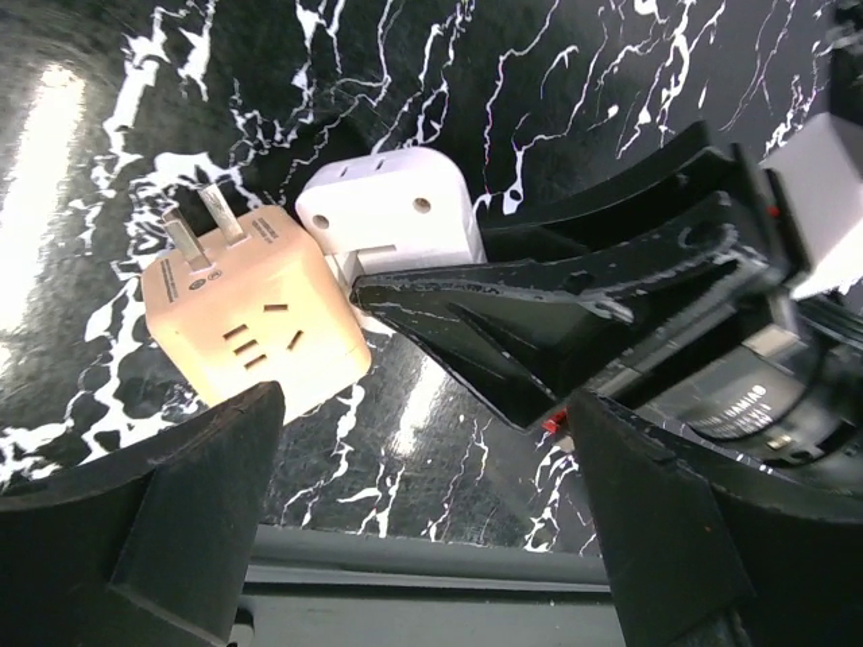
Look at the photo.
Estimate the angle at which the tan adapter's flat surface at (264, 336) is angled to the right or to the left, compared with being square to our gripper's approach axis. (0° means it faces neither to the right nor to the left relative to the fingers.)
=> to the right by 23 deg
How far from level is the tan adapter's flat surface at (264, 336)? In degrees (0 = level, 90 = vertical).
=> 2 deg
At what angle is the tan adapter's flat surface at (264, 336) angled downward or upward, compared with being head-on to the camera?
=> downward by 23 deg
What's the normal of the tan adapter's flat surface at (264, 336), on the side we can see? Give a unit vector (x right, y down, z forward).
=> [0.36, 0.37, -0.86]
